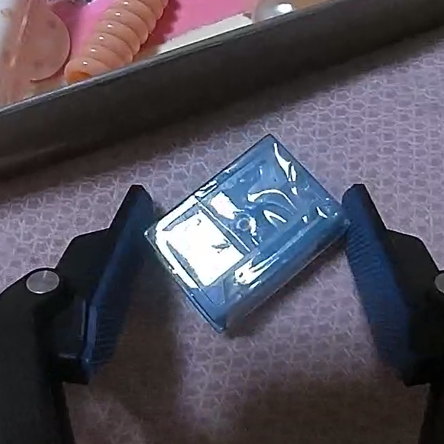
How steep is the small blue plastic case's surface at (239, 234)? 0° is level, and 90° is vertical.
7°
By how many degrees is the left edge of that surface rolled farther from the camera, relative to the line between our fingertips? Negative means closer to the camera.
0
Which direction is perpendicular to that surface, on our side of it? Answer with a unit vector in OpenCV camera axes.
x=-0.02, y=-0.16, z=-0.99
